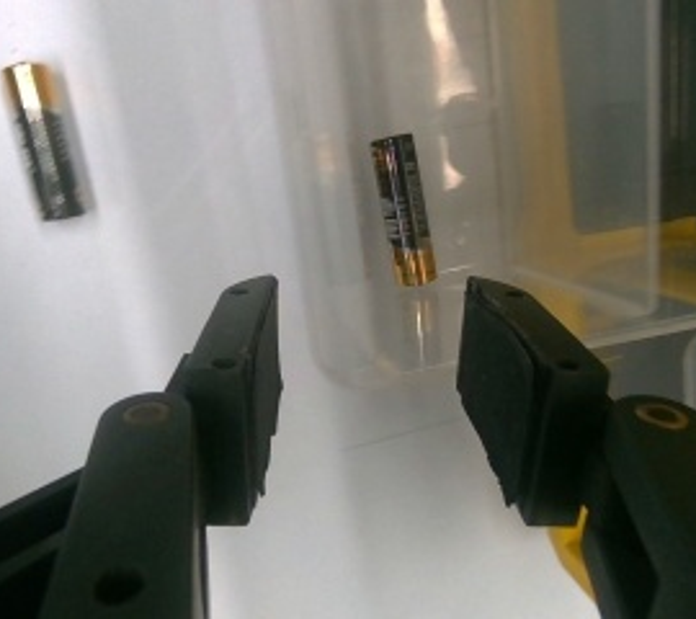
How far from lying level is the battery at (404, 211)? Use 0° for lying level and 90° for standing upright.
4°
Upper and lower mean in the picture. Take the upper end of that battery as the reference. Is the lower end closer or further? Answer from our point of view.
further
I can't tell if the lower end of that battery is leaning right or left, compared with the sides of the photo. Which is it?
right
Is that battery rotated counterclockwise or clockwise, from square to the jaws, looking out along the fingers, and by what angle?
13° counterclockwise
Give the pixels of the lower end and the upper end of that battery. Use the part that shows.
(417, 284) and (391, 136)
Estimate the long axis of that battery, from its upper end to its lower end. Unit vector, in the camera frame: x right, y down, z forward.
(0.21, 0.91, 0.35)
